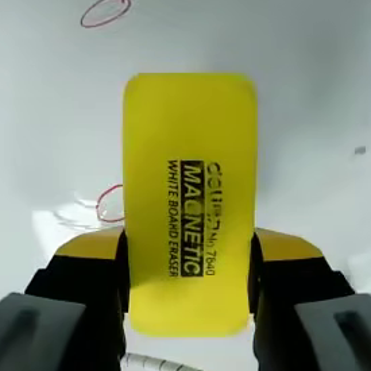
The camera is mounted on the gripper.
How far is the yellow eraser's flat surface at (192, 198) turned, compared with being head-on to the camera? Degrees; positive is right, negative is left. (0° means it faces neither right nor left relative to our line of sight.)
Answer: 5
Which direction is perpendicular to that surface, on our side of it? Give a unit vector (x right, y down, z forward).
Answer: [0.06, 0.07, -1.00]
